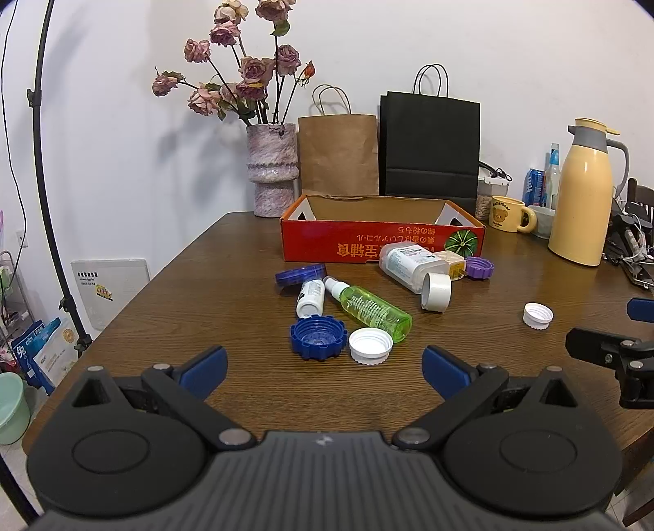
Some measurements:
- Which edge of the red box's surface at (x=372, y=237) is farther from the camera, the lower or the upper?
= lower
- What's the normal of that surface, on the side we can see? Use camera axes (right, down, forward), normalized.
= (-0.08, 0.43, -0.90)
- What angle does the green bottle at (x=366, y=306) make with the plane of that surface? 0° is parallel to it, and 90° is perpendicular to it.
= 50 degrees
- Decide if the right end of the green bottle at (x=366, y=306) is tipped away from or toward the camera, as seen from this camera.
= toward
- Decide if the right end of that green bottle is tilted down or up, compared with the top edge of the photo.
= down
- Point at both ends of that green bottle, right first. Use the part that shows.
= (x=408, y=332) and (x=323, y=280)
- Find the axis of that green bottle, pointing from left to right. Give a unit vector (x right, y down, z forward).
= (0.57, 0.31, -0.76)
